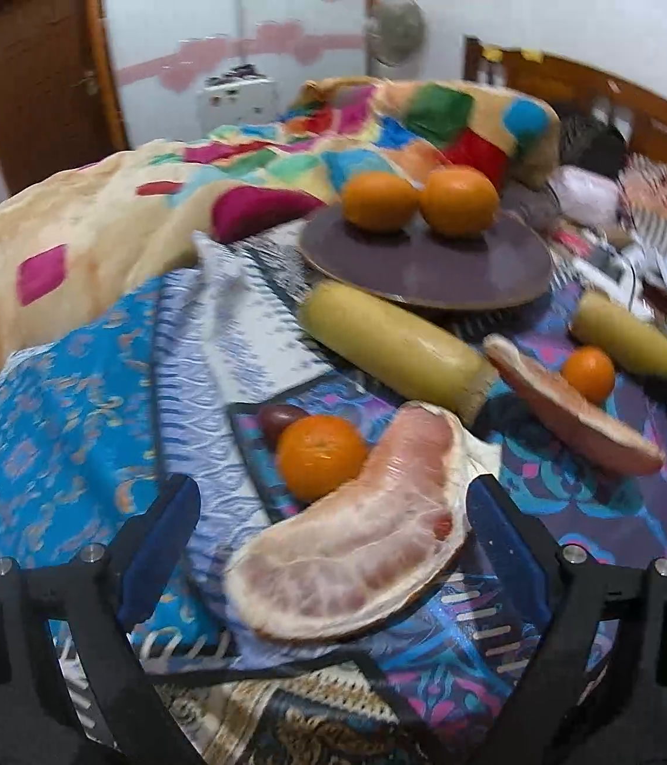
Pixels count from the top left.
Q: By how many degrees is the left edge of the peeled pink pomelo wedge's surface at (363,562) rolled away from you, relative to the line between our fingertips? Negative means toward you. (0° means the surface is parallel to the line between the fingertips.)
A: -1
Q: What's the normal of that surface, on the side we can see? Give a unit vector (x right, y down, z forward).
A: x=0.02, y=-0.40, z=-0.92
